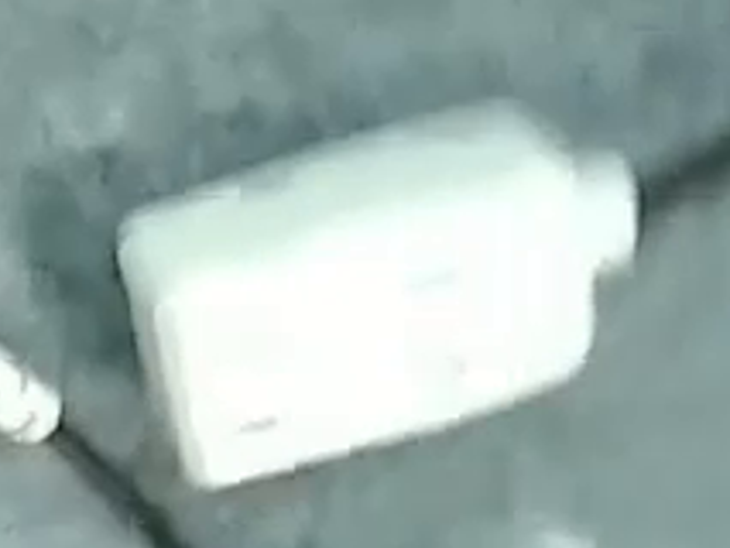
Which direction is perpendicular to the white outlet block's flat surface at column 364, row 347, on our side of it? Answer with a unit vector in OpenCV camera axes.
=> (0.33, 0.46, -0.83)
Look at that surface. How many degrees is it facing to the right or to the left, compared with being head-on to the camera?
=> to the right by 22 deg
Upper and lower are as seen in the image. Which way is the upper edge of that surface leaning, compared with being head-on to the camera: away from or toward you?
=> toward me
